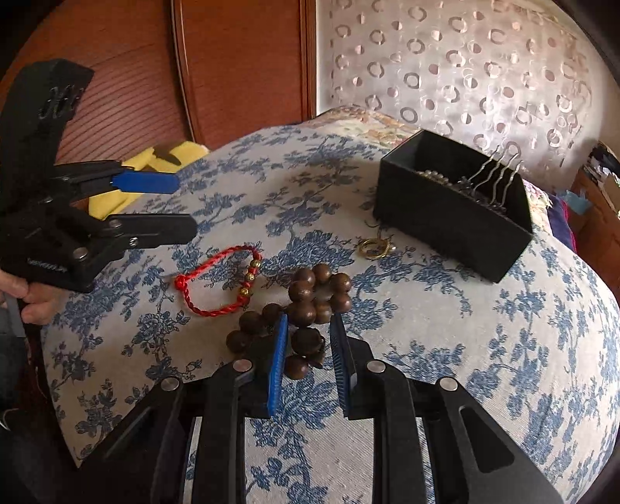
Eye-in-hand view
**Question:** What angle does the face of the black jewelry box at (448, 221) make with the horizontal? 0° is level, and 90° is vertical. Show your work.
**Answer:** Normal (right, down, forward): [-0.62, 0.60, -0.51]
Up: [-0.03, -0.67, -0.75]
Result: 90°

